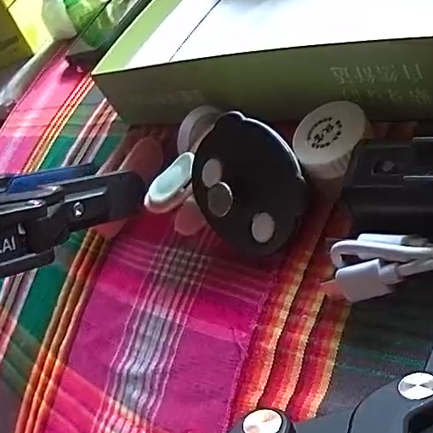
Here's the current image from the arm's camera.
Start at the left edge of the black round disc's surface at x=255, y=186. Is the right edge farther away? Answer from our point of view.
no
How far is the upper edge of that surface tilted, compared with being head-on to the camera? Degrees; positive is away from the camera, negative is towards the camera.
-7
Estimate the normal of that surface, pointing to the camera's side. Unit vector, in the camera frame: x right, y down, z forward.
(-0.61, 0.16, -0.77)
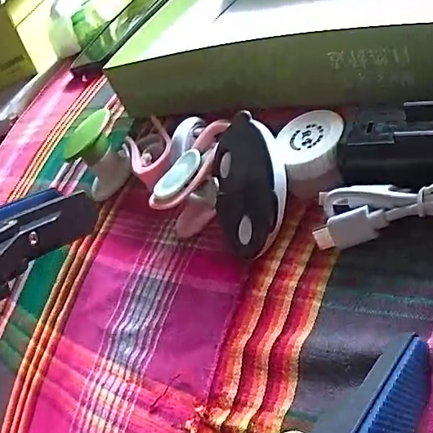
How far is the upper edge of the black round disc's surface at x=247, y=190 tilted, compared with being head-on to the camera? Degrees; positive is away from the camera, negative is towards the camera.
0
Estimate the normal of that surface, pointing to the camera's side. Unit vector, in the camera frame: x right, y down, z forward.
(-0.89, 0.04, -0.45)
